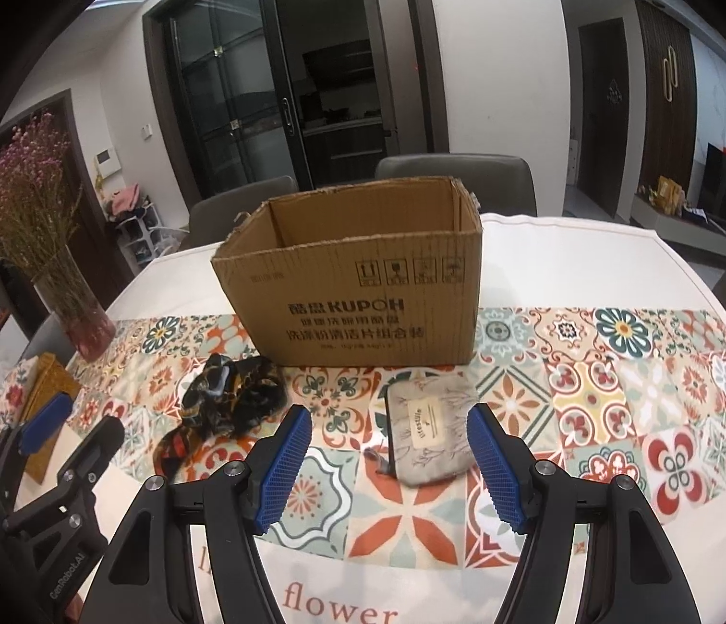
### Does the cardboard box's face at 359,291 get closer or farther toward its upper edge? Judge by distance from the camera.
Closer.

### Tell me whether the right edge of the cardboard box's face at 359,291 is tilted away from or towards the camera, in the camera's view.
Towards.

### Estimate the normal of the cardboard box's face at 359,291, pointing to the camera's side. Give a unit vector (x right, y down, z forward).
[-0.14, 0.68, -0.72]

